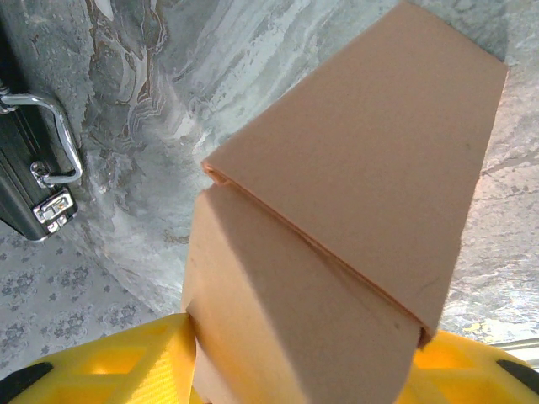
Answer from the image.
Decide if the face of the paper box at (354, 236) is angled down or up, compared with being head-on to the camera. up
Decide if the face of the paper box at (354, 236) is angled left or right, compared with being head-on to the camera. right
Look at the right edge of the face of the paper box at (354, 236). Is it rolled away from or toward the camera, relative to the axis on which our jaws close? away
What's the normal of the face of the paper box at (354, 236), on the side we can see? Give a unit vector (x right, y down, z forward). [0.18, -0.42, -0.89]
